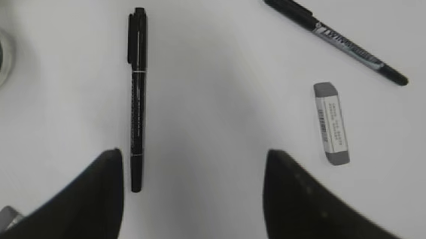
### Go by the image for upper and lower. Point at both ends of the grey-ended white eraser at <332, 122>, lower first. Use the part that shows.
<340, 164> and <324, 82>

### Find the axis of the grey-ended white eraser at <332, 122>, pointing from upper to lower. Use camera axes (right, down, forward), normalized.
[0.17, 0.98, 0.08]

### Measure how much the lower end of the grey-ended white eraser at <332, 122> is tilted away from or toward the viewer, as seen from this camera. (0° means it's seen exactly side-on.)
8 degrees away from the viewer

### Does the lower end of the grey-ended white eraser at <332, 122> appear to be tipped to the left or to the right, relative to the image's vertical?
to the right

